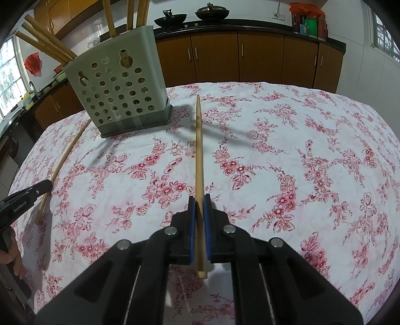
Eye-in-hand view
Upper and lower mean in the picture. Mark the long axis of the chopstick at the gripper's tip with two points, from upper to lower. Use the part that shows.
column 198, row 95 and column 200, row 278
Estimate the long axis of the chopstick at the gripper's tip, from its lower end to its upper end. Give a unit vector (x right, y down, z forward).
(-0.01, -0.74, 0.67)
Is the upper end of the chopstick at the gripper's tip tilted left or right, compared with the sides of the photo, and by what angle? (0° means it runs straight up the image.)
1 degree left
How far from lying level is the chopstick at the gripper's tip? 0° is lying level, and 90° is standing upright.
2 degrees
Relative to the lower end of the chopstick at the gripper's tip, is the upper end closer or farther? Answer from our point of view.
farther
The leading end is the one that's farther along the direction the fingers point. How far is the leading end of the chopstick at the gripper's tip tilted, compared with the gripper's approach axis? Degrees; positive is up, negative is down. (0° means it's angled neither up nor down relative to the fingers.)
33
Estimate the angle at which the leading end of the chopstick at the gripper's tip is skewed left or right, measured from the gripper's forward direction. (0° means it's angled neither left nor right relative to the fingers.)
1 degree left
